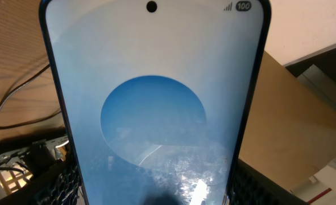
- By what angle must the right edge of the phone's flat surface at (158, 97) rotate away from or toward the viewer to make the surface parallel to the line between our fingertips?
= turn it 3 degrees away from the viewer
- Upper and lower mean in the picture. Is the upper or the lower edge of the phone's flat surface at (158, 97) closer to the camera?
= upper
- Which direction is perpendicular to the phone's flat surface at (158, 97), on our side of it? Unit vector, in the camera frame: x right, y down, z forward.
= [0.01, 0.38, -0.92]
